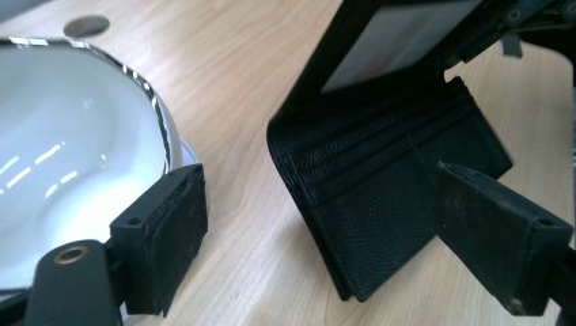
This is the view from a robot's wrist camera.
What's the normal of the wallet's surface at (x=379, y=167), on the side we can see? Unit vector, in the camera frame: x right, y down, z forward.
(0.34, -0.26, -0.90)
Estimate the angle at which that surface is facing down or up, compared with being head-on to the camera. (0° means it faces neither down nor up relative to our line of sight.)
up by 18°
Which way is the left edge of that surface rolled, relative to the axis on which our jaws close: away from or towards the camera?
towards
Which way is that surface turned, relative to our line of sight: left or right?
right
